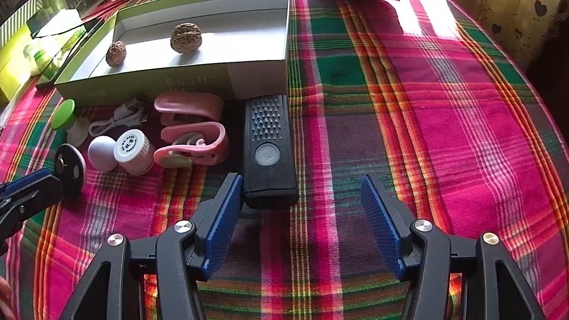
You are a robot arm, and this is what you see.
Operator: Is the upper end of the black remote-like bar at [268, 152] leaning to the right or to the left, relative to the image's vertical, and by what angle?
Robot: 2° left
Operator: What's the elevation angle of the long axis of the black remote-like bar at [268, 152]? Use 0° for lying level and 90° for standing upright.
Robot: 0°
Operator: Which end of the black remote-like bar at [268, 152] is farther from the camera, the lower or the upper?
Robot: Upper
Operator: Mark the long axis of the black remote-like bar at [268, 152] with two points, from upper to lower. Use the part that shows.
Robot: [267, 95] and [271, 208]
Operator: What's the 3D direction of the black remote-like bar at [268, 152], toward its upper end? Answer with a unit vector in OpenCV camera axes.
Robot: [-0.07, -0.87, 0.49]
